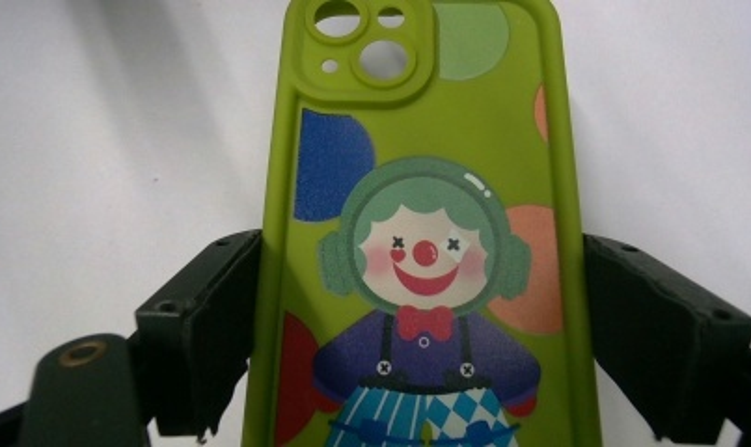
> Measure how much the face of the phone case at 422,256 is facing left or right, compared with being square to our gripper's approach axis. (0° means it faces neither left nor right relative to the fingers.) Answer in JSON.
{"direction": "left", "degrees": 1}
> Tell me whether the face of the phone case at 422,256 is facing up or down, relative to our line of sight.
up
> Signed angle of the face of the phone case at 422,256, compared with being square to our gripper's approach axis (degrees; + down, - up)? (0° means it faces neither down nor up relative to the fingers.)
-31
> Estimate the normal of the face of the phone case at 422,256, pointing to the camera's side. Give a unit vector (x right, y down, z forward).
[-0.02, -0.24, -0.97]
